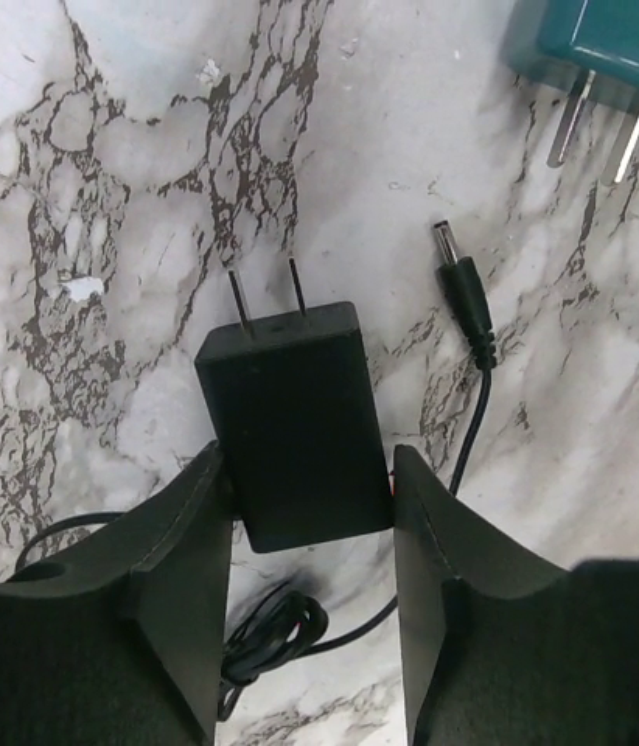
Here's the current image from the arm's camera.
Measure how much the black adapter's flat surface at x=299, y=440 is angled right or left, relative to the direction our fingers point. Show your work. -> Normal (right, down, forward): [-0.01, 0.35, -0.94]
Fingers: [0.02, -0.76, 0.65]
Result: right by 2°
